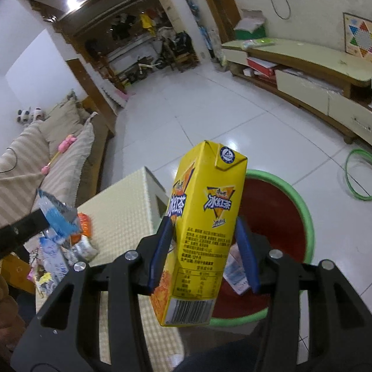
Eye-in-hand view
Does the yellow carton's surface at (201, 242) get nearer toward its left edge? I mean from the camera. yes
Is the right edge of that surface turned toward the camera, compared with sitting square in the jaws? no
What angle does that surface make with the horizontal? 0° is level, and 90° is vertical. 47°
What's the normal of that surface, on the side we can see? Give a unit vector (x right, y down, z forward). (0.20, -0.14, -0.97)
